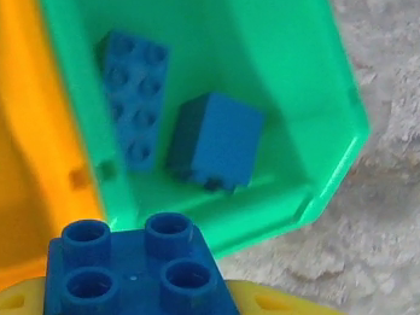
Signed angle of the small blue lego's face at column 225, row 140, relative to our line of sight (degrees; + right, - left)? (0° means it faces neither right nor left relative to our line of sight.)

31

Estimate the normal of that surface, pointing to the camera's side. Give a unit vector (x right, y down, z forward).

[0.48, -0.08, -0.87]

